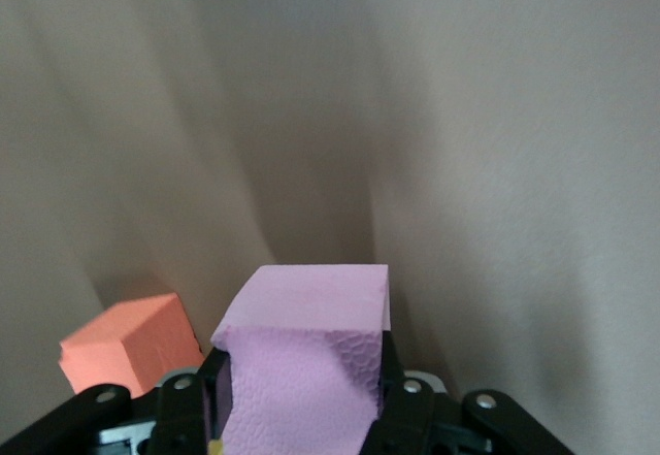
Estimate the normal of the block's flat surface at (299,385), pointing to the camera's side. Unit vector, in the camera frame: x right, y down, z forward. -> (-0.13, 0.18, -0.98)
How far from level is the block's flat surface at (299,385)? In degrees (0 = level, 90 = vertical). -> 12°
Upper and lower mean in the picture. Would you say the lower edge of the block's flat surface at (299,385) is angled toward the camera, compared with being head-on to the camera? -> No
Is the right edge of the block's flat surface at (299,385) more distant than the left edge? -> No
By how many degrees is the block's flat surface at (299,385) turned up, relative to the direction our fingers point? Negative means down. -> -3
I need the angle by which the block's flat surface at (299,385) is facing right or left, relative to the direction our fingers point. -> Left by 7°
